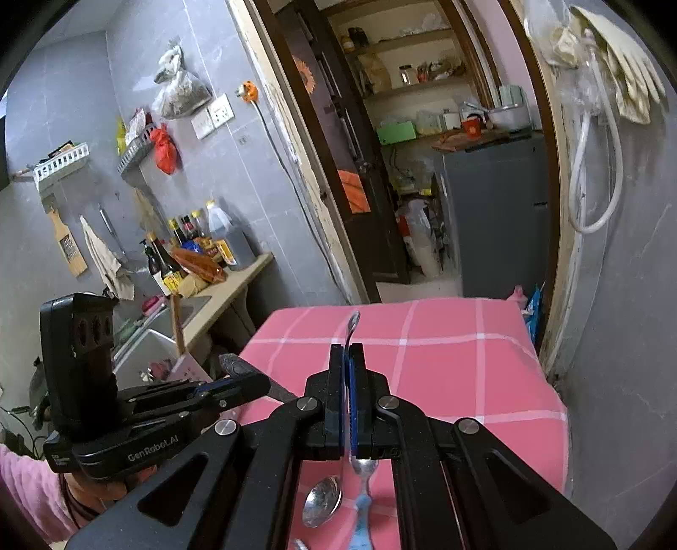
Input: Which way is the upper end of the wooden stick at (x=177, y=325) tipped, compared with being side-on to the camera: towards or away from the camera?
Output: towards
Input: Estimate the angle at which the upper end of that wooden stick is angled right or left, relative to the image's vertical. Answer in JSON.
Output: {"direction": "left", "degrees": 8}
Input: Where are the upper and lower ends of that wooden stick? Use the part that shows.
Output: (x=173, y=294) and (x=182, y=355)
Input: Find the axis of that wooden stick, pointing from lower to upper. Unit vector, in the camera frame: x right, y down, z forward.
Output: [0.02, -0.99, -0.13]
